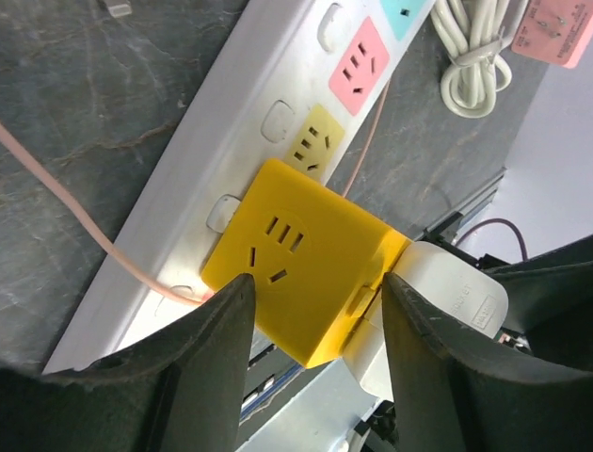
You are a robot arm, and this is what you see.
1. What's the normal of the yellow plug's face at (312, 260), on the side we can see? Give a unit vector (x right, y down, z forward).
[-0.42, -0.12, -0.90]
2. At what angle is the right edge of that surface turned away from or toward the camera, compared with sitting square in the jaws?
Toward the camera by 22 degrees.
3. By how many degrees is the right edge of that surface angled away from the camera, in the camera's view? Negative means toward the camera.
-23
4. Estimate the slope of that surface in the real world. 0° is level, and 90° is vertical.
85 degrees.
